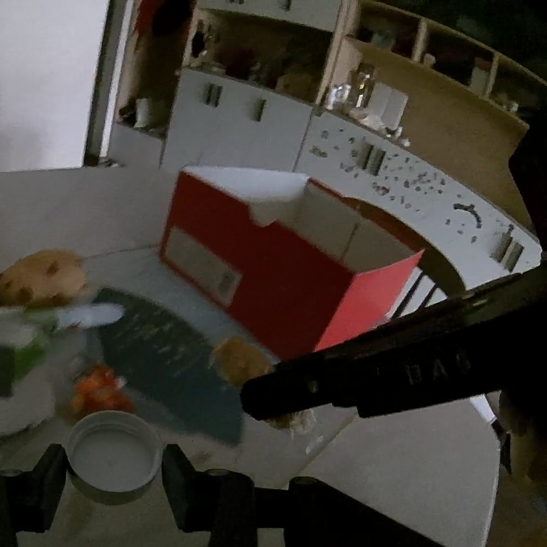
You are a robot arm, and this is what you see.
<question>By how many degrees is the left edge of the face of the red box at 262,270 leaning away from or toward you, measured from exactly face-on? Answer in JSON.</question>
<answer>{"direction": "away", "degrees": 34}</answer>
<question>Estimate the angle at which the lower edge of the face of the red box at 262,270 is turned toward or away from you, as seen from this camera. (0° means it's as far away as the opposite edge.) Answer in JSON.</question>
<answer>{"direction": "away", "degrees": 9}</answer>
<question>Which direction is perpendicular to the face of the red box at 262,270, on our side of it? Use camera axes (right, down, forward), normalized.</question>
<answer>(-0.54, 0.14, -0.83)</answer>
